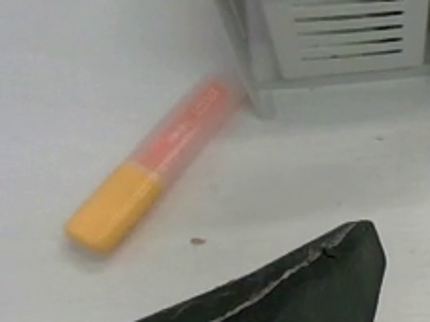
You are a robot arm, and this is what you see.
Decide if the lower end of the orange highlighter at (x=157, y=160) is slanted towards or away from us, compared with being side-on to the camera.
Towards
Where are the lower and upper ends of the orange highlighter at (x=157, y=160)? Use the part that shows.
(x=80, y=245) and (x=227, y=83)
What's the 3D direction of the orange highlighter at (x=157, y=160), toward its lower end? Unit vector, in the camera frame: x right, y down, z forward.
(-0.59, 0.76, -0.29)
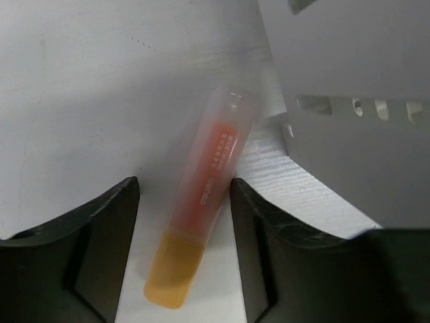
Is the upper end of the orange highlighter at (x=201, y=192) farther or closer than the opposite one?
Closer
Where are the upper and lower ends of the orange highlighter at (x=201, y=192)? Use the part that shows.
(x=236, y=87) and (x=163, y=306)
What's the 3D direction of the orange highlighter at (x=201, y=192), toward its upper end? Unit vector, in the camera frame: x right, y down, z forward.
(0.31, -0.95, -0.07)
